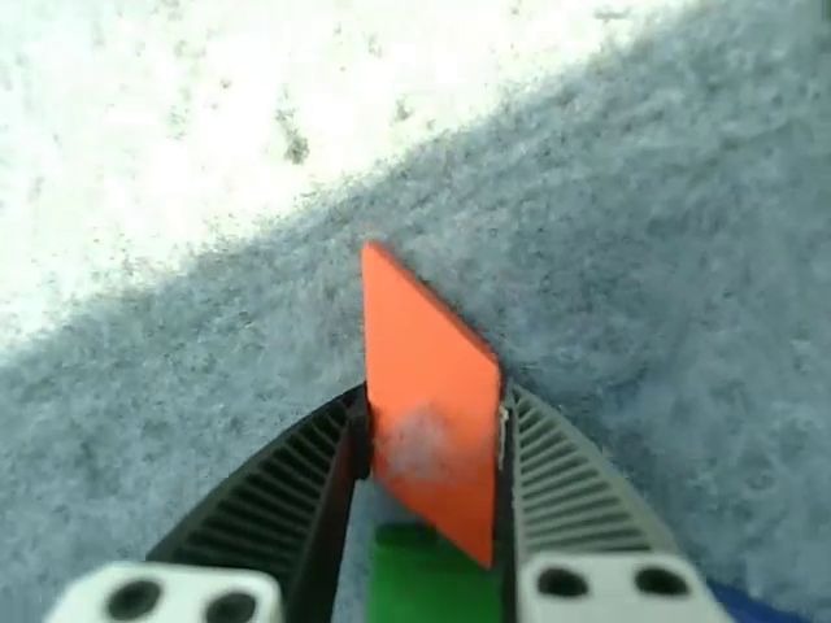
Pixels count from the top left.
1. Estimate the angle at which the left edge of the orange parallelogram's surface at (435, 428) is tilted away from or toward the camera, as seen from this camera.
Away by 10°
